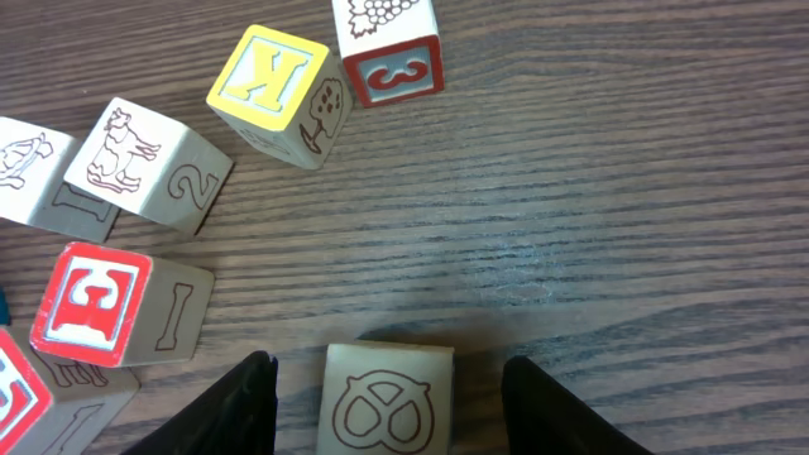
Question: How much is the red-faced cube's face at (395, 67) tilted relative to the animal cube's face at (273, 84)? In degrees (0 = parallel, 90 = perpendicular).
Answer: 89°

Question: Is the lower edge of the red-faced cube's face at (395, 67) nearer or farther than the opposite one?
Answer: farther

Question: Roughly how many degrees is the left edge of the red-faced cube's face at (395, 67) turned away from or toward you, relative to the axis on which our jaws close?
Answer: 10° toward me

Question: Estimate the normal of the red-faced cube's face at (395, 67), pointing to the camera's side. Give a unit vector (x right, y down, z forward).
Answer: (0.17, 0.94, -0.29)

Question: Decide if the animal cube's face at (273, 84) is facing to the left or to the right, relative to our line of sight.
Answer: to the left

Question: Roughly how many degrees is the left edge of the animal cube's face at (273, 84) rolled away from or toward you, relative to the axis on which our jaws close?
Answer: 8° away from me

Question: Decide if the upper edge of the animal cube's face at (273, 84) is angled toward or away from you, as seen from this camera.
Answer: away from me

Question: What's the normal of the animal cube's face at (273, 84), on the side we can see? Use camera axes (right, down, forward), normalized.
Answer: (-0.14, -0.24, -0.96)

